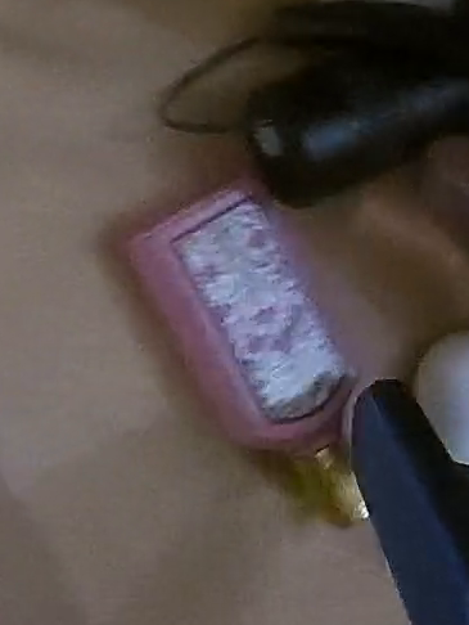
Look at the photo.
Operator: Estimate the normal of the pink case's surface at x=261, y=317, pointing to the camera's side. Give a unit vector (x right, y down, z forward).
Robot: [0.21, 0.12, -0.97]
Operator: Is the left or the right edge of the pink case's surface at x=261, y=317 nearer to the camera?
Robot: The left edge.
